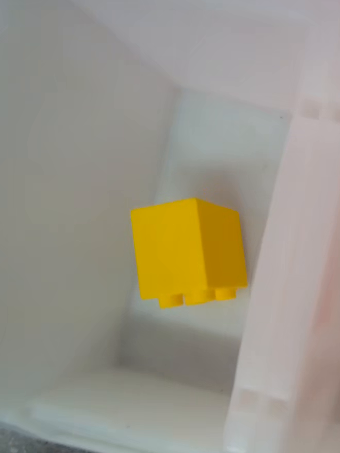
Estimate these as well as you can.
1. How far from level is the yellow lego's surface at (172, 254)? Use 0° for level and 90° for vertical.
5 degrees
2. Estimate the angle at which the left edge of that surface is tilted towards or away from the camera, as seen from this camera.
39 degrees away
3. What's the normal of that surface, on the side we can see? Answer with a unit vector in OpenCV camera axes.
[-0.64, -0.10, -0.77]
